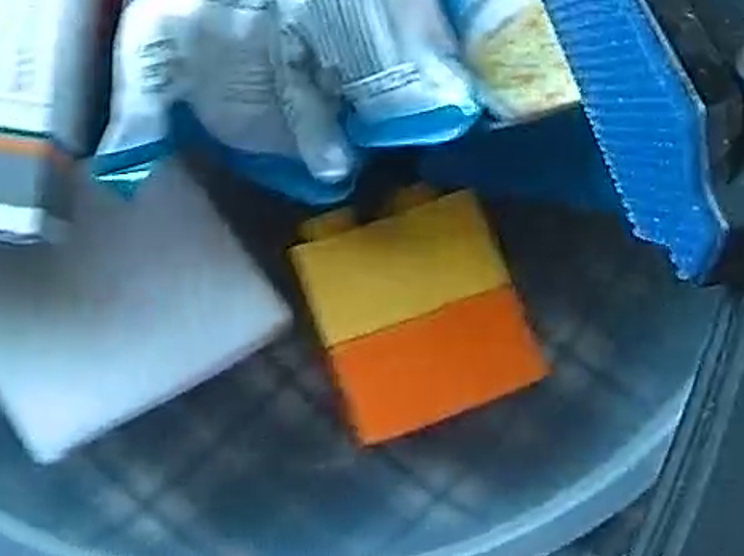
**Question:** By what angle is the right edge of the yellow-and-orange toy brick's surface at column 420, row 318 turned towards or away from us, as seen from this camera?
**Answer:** Away by 10 deg.

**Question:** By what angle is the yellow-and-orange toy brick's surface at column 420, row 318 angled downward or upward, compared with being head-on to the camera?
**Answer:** Up by 3 deg.

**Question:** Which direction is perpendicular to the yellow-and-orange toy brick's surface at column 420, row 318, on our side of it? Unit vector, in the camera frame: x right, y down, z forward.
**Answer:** [0.13, -0.09, -0.99]

